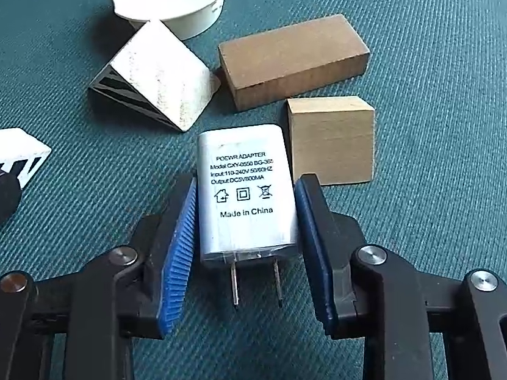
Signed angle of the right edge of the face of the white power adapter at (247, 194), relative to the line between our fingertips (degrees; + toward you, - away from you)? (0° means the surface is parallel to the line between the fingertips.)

3

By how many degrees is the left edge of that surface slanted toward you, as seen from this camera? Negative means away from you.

-4

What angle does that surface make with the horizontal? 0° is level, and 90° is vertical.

2°

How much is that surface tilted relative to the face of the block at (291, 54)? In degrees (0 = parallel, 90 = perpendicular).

3°

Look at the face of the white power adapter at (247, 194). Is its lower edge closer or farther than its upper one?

closer

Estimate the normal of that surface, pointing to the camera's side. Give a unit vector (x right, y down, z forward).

(-0.04, -0.42, -0.91)

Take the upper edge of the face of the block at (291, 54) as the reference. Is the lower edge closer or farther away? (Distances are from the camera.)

closer

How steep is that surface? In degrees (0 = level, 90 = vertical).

1°

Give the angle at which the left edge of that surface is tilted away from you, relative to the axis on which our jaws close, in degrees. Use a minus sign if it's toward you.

4

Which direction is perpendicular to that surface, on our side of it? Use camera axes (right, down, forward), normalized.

(-0.06, -0.37, -0.93)

